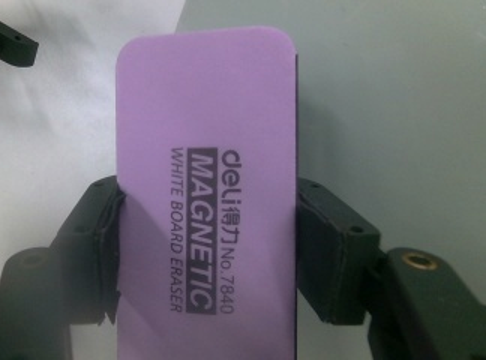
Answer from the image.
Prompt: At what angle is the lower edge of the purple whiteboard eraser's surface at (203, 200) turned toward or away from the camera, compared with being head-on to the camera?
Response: 3 degrees away from the camera

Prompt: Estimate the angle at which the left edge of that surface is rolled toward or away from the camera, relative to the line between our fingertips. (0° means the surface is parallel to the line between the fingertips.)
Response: 11 degrees away from the camera

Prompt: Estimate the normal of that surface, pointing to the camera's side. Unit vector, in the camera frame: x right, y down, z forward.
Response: [0.02, 0.00, -1.00]

